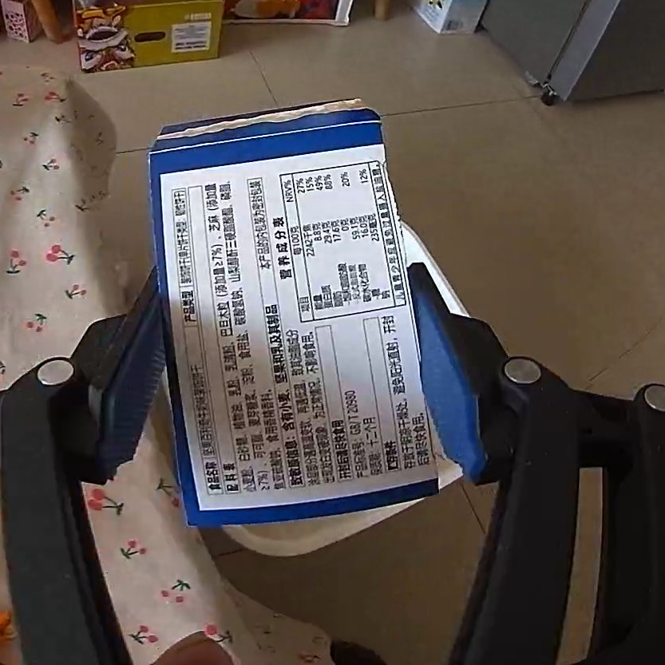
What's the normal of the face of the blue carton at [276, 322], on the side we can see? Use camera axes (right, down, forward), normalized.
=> x=0.06, y=-0.01, z=-1.00
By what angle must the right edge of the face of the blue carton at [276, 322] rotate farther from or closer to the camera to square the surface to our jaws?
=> Turn it farther from the camera by 2 degrees.
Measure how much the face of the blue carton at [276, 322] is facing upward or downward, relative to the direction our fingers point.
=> Upward by 36 degrees.
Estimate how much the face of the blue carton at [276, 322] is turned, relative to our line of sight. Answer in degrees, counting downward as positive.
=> -2
